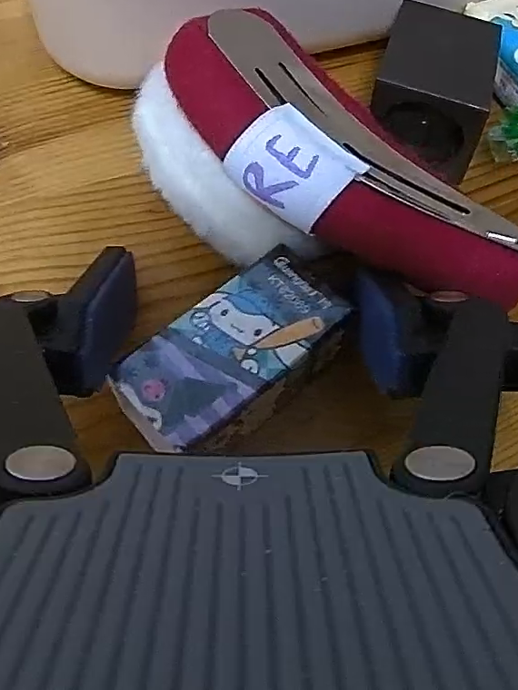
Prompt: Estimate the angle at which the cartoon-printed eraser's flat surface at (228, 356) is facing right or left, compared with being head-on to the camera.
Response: 5° left.

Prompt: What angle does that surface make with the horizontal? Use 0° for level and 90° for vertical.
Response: 10°.

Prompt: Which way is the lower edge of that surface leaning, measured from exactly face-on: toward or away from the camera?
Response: Toward the camera.

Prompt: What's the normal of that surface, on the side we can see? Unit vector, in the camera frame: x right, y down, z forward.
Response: x=-0.04, y=-0.26, z=-0.96

